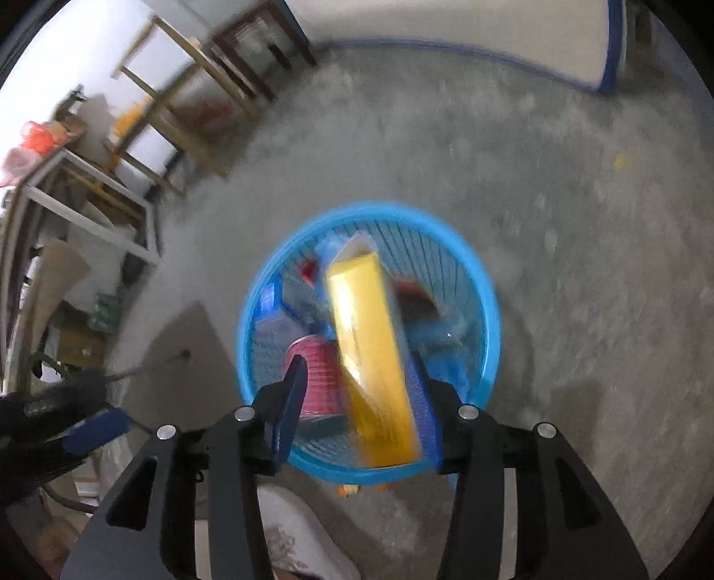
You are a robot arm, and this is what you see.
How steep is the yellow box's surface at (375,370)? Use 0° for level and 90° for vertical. 11 degrees.
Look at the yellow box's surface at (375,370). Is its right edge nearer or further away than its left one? Nearer.
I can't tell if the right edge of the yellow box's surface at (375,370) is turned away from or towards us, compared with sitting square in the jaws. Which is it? Towards us.
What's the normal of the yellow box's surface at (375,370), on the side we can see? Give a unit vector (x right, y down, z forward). x=-0.23, y=-0.27, z=-0.94
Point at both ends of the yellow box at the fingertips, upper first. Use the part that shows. (352,236) and (390,467)
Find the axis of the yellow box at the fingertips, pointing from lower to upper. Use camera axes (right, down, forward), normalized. x=-0.15, y=-0.94, z=0.31
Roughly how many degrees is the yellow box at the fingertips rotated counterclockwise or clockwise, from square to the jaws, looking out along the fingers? 10 degrees counterclockwise.
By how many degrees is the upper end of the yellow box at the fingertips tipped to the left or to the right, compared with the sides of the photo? 9 degrees to the left.
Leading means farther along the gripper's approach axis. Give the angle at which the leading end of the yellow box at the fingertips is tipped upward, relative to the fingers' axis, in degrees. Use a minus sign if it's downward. 58
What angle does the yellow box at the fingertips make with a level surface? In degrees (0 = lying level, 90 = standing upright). 5 degrees.
